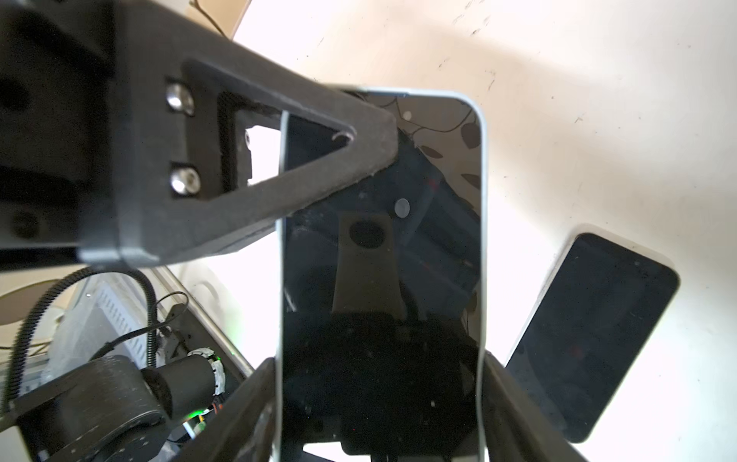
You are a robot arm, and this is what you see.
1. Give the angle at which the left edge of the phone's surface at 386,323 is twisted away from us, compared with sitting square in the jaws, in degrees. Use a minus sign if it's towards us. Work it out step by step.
Normal (right, down, forward): (-0.01, -0.02, -1.00)
Line between the fingertips: (1.00, 0.00, -0.02)
Result: -1
